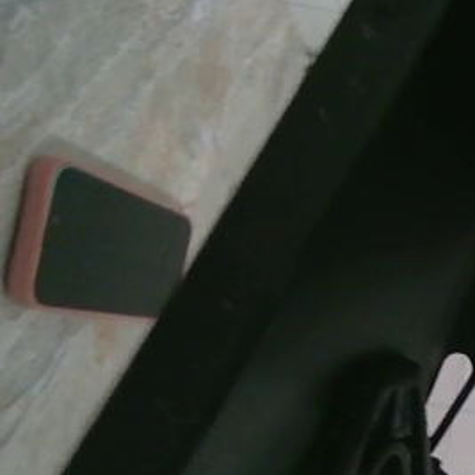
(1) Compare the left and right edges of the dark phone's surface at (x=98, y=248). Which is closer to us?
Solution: left
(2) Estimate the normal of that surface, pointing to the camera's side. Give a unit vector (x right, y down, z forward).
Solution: x=0.91, y=0.16, z=-0.37
